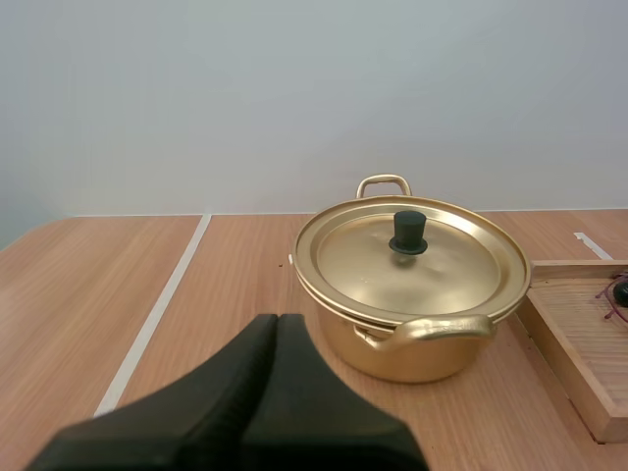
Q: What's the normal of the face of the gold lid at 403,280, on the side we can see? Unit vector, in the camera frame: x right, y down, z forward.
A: [-0.02, -0.84, -0.55]
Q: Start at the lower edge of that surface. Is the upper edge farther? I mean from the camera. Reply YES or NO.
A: YES
